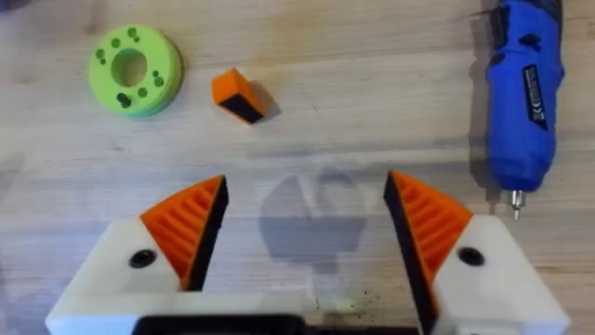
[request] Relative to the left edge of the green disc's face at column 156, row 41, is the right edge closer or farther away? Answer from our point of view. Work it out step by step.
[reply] Normal (right, down, forward): x=-0.14, y=-0.04, z=-0.99
Result: closer
